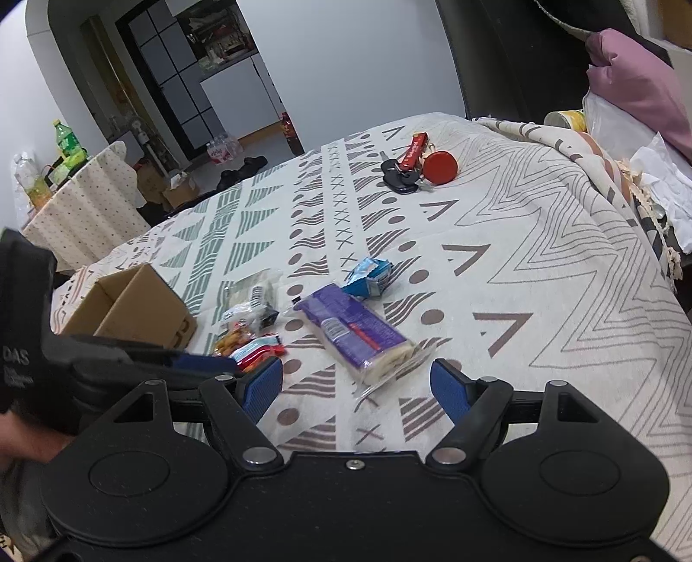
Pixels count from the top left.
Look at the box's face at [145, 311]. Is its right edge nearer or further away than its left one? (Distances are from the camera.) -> further away
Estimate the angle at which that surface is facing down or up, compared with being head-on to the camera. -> up by 8 degrees
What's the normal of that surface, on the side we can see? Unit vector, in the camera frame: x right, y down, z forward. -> x=0.89, y=-0.18, z=-0.42
